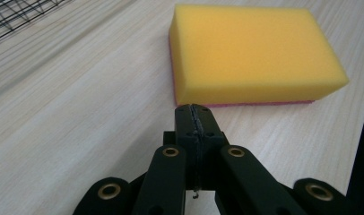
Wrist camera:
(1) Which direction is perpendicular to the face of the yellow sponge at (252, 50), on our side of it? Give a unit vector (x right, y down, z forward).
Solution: [0.17, -0.39, -0.91]
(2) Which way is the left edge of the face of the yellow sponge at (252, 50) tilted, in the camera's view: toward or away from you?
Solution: toward
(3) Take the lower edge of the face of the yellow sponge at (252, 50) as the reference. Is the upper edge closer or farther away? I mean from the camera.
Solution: farther away
